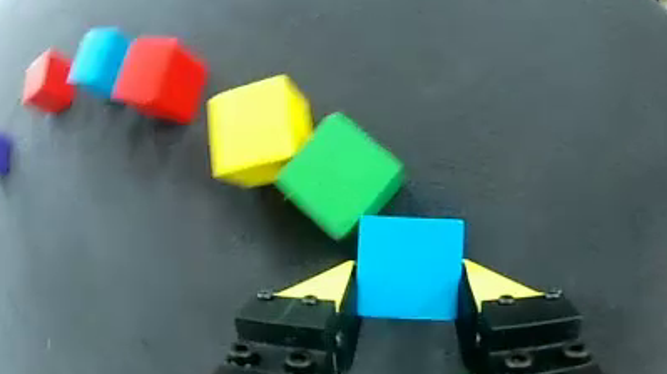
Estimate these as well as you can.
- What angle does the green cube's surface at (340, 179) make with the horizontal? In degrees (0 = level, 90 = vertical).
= 1°
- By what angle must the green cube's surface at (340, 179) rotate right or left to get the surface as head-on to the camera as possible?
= turn it 12° right
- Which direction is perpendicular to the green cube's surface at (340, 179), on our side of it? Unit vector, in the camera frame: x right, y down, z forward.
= x=-0.23, y=-0.11, z=-0.97
